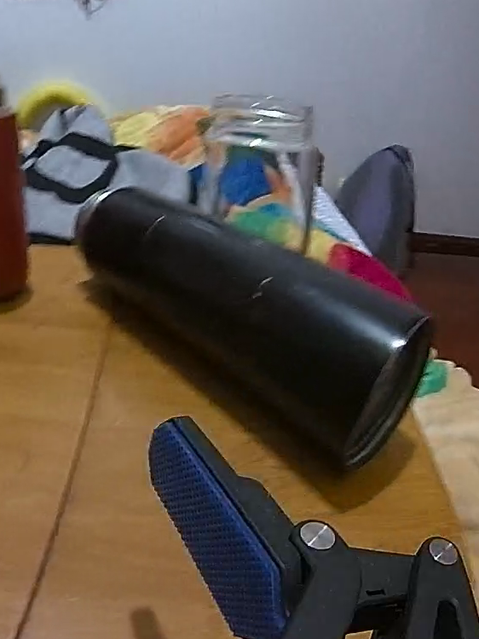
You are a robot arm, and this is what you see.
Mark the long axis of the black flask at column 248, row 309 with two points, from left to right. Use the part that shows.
column 81, row 211 and column 403, row 416
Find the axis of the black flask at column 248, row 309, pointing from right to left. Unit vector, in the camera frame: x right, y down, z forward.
[-0.70, -0.43, 0.57]
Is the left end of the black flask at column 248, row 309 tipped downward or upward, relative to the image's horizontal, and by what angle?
Upward by 32°
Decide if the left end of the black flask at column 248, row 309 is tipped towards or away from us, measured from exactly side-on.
Away from us
